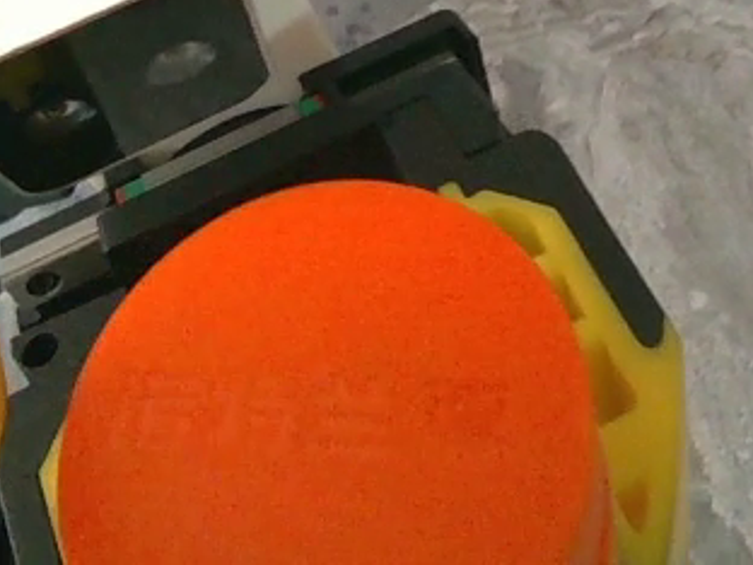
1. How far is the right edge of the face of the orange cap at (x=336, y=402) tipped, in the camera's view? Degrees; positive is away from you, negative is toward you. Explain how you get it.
Normal (right, down, forward): x=-0.10, y=-0.48, z=-0.87
Result: -8
